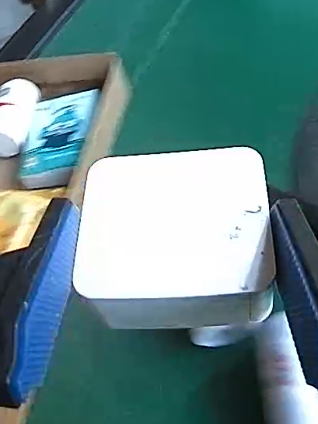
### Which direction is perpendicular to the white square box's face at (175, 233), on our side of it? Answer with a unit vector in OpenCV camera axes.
x=-0.17, y=-0.45, z=-0.88

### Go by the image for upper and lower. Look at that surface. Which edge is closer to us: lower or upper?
lower

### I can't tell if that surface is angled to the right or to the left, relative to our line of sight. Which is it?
left

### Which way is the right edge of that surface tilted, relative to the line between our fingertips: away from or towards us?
towards

